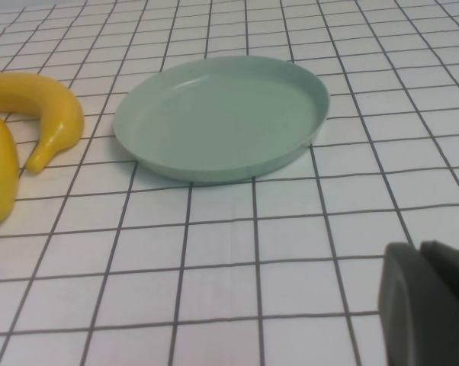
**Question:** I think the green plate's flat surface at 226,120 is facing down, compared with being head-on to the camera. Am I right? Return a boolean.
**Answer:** False

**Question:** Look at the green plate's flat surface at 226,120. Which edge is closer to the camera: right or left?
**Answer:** The right edge.

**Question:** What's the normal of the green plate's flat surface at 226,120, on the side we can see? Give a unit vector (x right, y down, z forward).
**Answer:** x=-0.08, y=-0.76, z=-0.64

